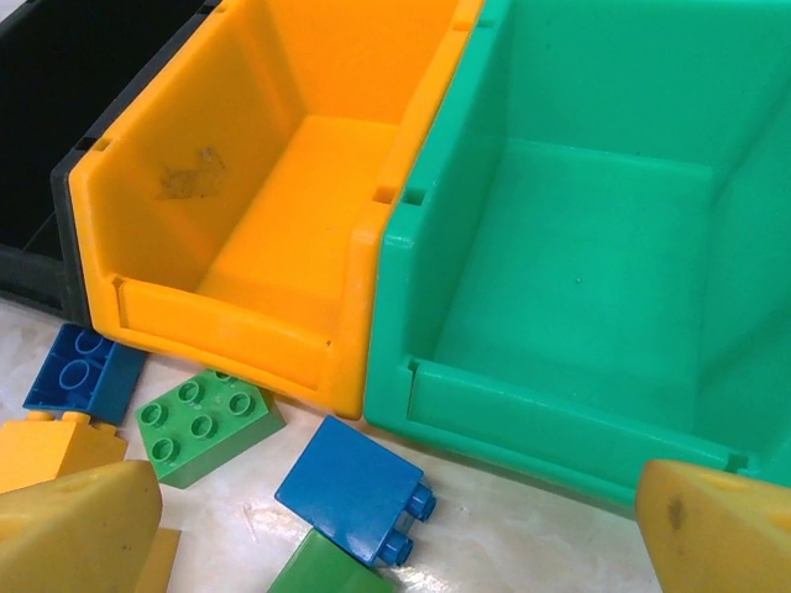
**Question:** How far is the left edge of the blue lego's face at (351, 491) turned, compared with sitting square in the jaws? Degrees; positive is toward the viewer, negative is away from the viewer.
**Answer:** -8

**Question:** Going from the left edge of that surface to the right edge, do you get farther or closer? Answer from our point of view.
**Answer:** closer

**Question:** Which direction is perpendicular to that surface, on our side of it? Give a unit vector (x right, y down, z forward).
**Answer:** x=-0.13, y=-0.51, z=-0.85

